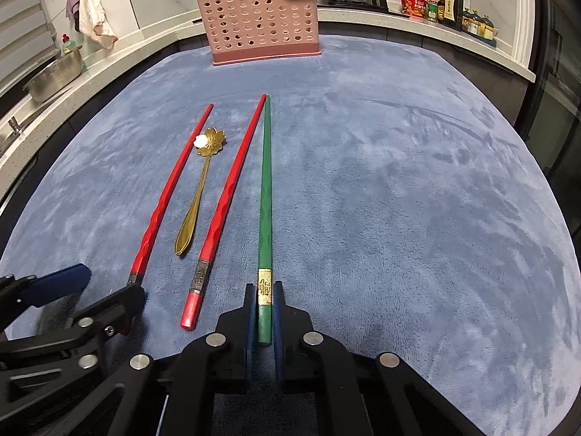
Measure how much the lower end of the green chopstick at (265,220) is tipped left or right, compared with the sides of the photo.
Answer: left by 1°
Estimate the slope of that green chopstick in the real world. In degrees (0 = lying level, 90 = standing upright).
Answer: 1°
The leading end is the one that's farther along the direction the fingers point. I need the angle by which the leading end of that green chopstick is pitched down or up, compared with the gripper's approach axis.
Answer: up by 41°
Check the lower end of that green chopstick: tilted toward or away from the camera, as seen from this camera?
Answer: toward
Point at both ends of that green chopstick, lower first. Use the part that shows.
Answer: (264,346) and (267,95)
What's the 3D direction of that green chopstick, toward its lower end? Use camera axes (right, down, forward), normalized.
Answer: (0.05, 0.80, -0.60)
